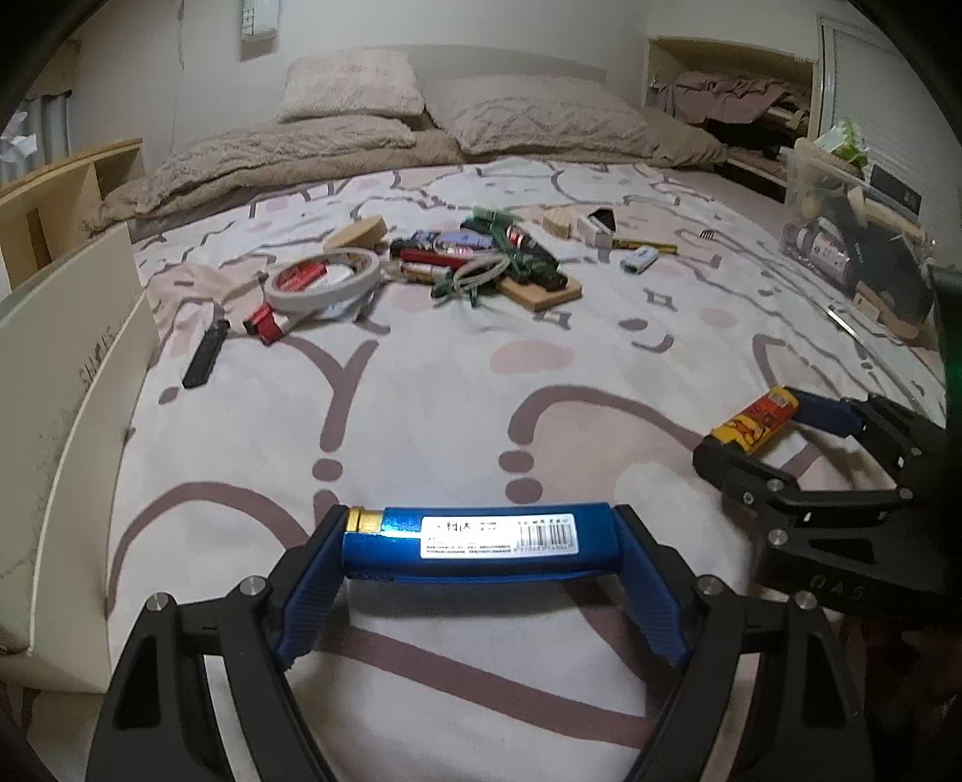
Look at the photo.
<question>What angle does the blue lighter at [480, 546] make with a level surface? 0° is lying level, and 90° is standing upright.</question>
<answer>1 deg</answer>
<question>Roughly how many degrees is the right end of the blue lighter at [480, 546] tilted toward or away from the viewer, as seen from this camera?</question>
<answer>away by 1 deg</answer>
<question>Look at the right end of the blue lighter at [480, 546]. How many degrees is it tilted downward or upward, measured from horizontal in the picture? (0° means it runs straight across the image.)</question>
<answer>up by 2 deg</answer>
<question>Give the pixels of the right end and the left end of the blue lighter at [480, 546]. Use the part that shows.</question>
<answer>[619, 535] and [341, 544]</answer>
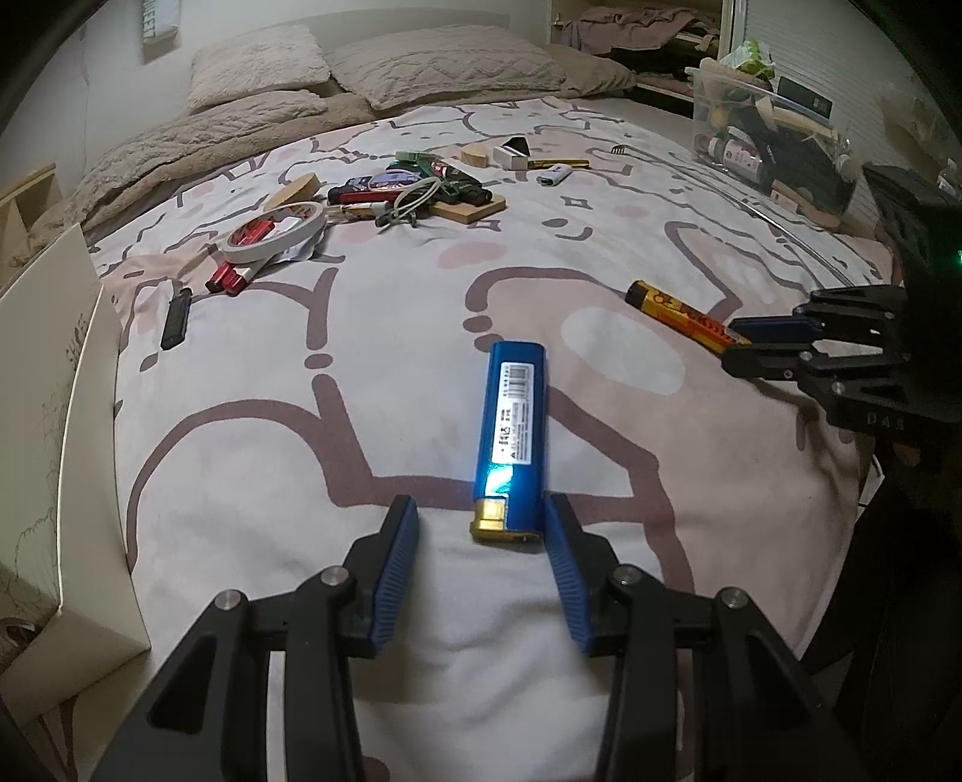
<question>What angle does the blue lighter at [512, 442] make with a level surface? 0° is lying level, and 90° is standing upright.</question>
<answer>1 deg</answer>
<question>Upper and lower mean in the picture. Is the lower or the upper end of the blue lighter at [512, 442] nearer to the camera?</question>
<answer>lower</answer>
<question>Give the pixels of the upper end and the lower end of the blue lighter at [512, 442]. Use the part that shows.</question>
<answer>[519, 341] and [504, 542]</answer>
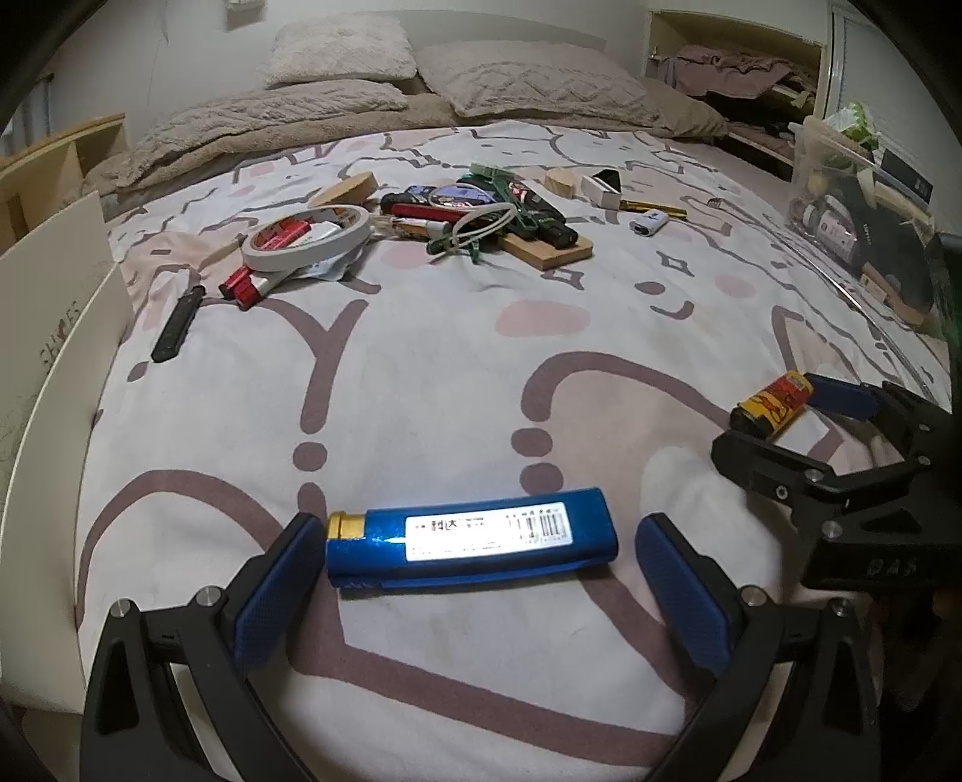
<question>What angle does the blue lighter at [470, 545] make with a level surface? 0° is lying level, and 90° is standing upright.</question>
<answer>1 deg</answer>
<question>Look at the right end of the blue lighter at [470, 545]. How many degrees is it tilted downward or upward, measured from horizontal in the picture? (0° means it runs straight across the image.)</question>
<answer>up by 8 deg</answer>
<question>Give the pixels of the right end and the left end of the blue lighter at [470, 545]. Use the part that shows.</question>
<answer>[613, 518] and [326, 558]</answer>
